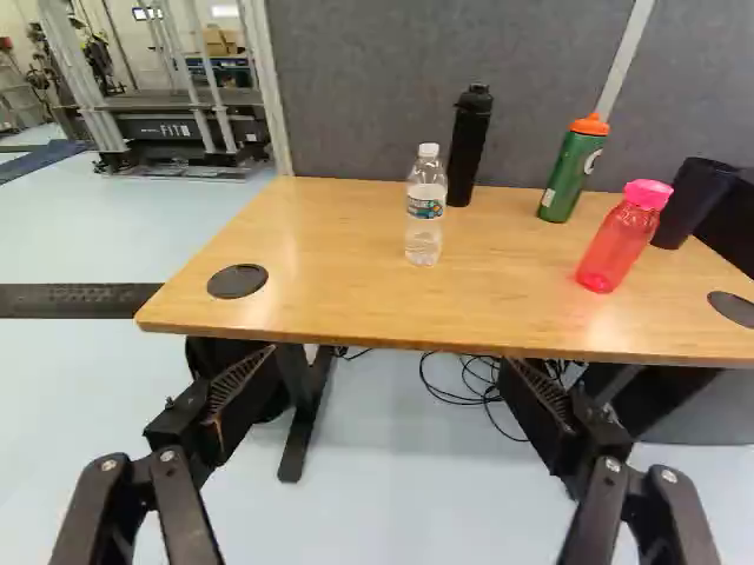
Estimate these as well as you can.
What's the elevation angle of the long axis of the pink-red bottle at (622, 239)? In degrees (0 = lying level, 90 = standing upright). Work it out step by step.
Ends: upper (656, 181); lower (591, 289)
Axis, lower to upper (right, down, forward): [-0.01, -0.79, -0.61]
Up: [0.00, -0.78, -0.63]
Result: 89°
